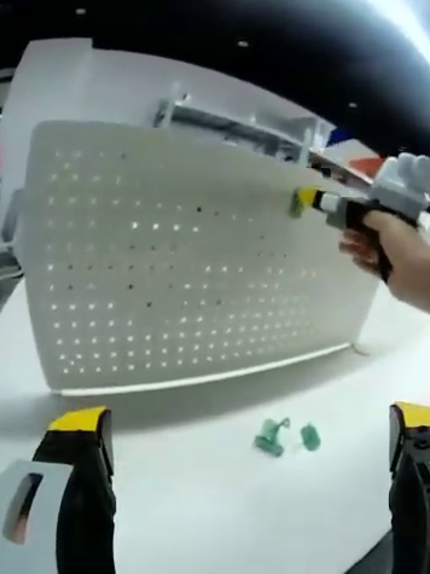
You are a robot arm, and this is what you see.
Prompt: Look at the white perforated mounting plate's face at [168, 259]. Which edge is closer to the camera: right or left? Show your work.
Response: Normal (right, down, forward): x=0.40, y=0.39, z=-0.83
Result: The left edge

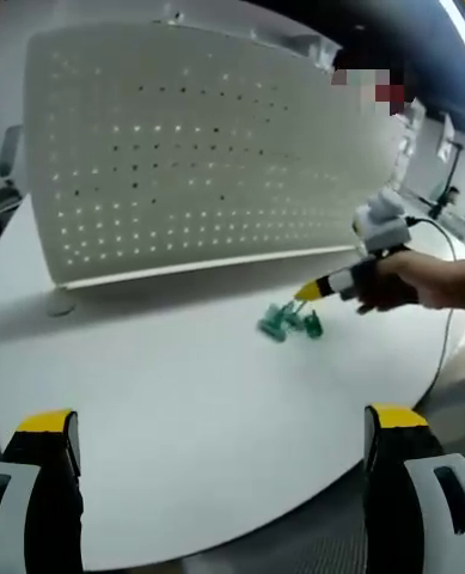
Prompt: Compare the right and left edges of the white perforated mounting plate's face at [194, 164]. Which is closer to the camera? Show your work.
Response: Normal (right, down, forward): x=0.43, y=0.64, z=-0.63
Result: The left edge

